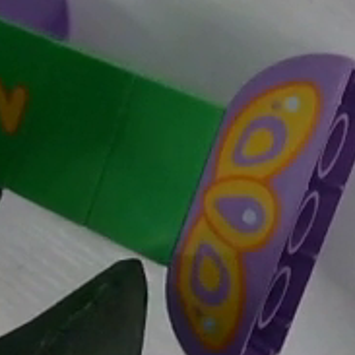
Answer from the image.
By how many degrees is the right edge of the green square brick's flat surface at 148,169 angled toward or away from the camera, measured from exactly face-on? toward the camera by 27 deg
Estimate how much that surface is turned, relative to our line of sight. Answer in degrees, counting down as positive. 1
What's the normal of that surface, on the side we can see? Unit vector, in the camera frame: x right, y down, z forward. [-0.42, 0.02, -0.91]
